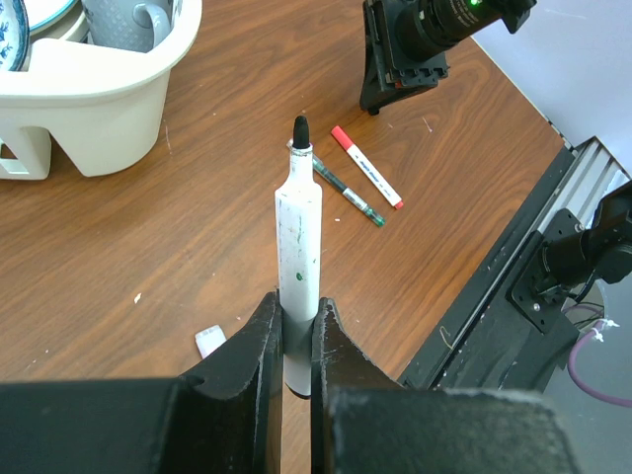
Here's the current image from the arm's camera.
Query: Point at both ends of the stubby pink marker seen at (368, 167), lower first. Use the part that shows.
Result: (401, 207) and (334, 128)
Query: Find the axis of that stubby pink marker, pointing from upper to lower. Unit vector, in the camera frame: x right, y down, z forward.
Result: [0.64, 0.77, -0.05]
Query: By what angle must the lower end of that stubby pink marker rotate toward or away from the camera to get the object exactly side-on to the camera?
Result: Turn it 6 degrees away from the camera
